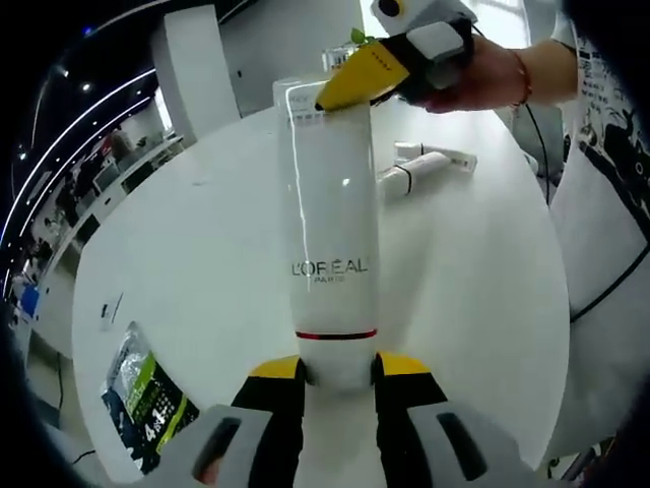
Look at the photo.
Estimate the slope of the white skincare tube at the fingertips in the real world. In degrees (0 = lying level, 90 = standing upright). 47°
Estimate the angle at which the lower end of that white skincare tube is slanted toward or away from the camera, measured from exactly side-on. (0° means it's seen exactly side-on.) 1° away
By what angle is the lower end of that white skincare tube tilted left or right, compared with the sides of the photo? 6° right
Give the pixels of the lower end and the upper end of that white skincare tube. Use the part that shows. column 346, row 390 and column 314, row 74
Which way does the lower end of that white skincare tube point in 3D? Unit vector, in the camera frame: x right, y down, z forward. [0.10, 0.99, 0.06]
